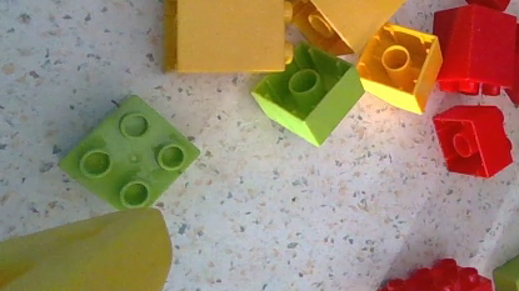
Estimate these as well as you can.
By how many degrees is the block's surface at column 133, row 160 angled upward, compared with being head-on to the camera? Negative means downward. -5
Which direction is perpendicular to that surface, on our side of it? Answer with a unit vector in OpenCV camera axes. [0.28, 0.06, -0.96]
